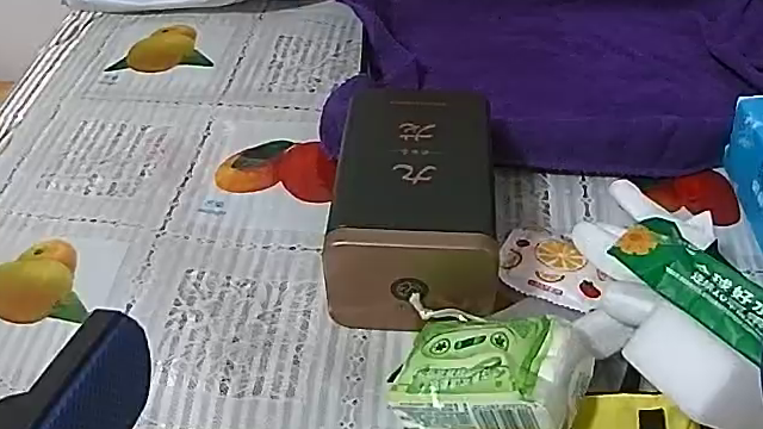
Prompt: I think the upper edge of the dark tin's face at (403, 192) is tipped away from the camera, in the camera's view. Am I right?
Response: yes

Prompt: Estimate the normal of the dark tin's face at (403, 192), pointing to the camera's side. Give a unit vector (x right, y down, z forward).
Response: x=-0.01, y=-0.70, z=-0.71

